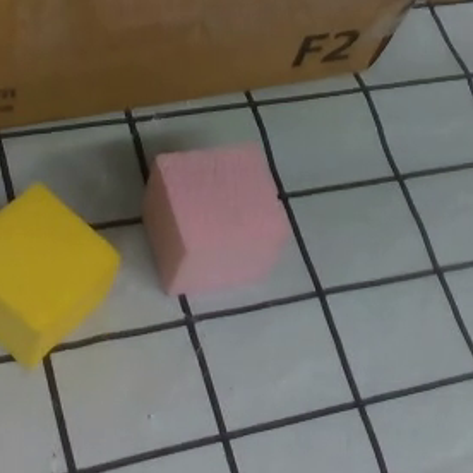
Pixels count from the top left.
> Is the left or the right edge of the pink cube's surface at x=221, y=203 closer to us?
Left.
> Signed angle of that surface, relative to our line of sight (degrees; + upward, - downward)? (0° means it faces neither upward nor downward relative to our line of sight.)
30
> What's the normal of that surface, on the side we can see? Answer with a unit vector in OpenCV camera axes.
(0.24, -0.46, -0.85)
